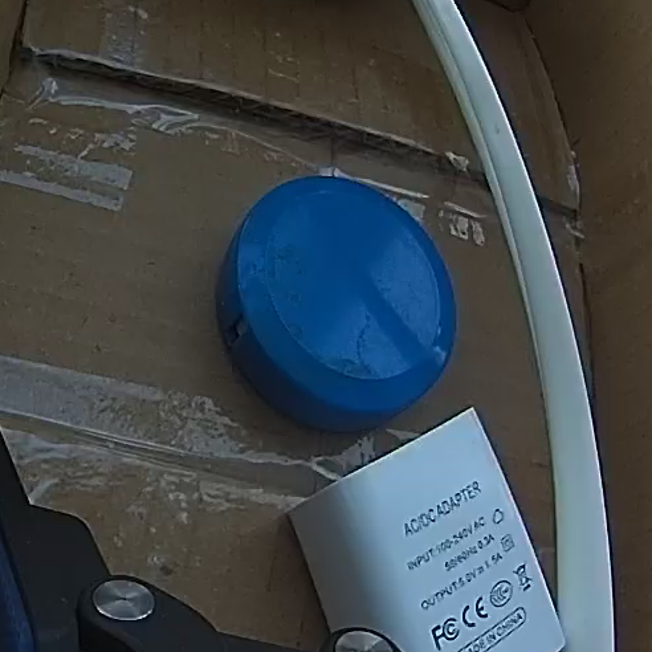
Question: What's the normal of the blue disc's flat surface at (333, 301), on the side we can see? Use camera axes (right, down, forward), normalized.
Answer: x=0.40, y=-0.41, z=-0.82

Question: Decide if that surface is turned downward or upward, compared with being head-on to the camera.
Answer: up

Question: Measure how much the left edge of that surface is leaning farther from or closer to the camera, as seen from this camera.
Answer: closer by 26°

